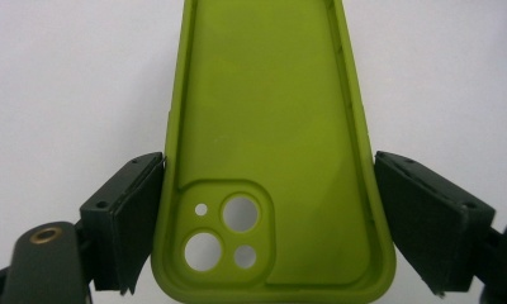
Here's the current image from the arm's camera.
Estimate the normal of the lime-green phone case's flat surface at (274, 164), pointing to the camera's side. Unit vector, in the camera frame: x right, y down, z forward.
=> x=0.04, y=-0.39, z=-0.92
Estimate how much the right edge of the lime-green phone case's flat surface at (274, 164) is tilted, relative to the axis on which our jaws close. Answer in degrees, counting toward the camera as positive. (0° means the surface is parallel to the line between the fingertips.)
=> 0
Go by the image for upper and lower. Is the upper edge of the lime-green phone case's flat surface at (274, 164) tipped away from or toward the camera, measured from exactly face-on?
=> away
